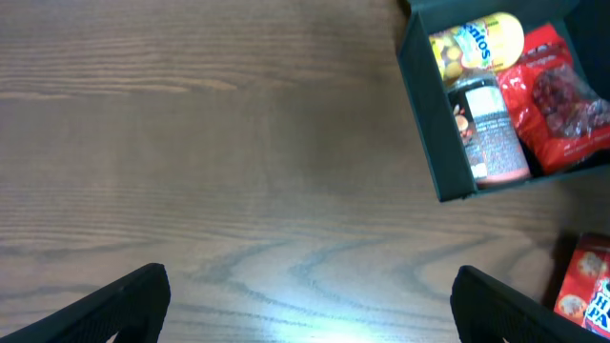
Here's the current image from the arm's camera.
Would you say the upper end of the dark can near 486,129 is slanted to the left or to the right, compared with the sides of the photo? Left
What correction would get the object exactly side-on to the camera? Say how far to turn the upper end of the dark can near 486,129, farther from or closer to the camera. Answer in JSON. {"turn": "closer", "degrees": 7}
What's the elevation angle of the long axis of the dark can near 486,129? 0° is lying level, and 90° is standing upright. 2°
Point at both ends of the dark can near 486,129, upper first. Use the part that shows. 468,76 and 503,183
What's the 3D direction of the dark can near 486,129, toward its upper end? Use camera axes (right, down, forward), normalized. x=-0.22, y=-0.96, z=0.15
